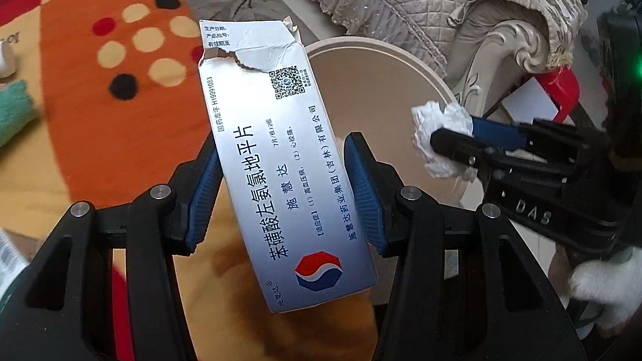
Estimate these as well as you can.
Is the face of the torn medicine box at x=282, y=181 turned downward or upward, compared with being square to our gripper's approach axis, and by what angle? 35 deg up
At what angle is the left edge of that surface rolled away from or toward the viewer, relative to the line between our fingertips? 4 deg toward
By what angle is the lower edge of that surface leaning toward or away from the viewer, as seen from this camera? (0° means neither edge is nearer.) 3 deg away
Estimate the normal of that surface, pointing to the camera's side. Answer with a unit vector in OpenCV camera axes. [0.21, 0.04, -0.98]
